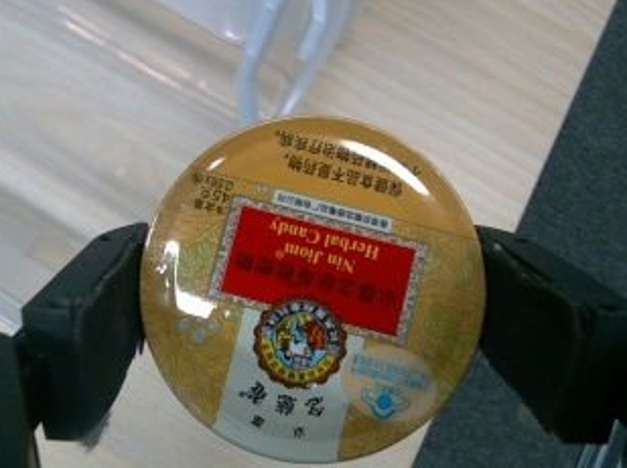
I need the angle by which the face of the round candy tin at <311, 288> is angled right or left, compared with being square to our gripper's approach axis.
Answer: 1 deg left
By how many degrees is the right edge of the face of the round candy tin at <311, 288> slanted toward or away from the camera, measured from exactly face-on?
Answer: 5 deg away from the camera
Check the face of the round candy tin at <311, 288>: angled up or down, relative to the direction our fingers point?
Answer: Up
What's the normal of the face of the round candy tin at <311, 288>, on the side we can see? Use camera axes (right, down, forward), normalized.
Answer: [0.10, -0.06, -0.99]
